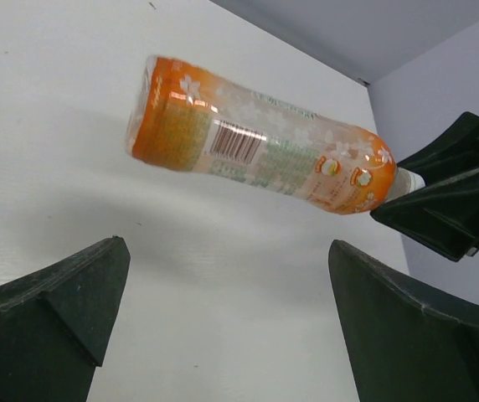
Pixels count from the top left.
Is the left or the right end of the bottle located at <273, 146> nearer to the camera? left
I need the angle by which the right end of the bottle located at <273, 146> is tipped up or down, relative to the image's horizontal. down by 19 deg
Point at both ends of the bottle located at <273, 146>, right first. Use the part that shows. <416, 196> and <134, 99>
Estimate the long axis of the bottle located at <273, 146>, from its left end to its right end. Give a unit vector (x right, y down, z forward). [0.91, 0.25, 0.33]
